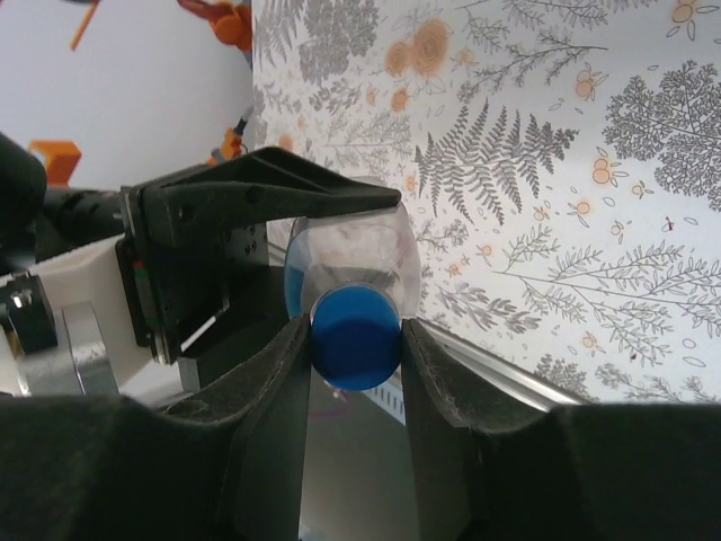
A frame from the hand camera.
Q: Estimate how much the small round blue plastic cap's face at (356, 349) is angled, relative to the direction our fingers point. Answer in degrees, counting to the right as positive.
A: 1
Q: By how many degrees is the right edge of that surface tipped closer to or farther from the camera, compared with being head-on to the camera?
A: 0°
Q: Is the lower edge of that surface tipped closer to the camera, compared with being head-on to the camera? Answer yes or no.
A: No
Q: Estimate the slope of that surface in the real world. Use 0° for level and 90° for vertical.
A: 53°
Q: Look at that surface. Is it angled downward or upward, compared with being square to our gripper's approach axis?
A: Up
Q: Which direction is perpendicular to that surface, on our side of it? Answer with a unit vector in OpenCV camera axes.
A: (0.00, 0.30, -0.95)
